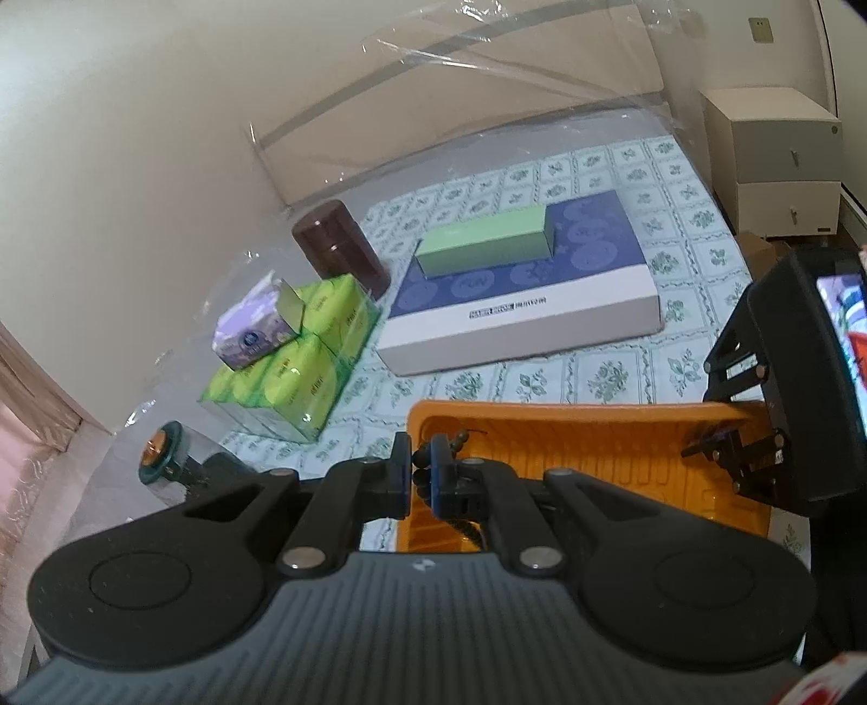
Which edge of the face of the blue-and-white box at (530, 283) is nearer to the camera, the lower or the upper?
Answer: the lower edge
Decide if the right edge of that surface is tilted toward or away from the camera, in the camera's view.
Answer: toward the camera
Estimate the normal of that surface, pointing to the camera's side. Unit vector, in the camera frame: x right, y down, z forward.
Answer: (-0.41, -0.67, -0.62)
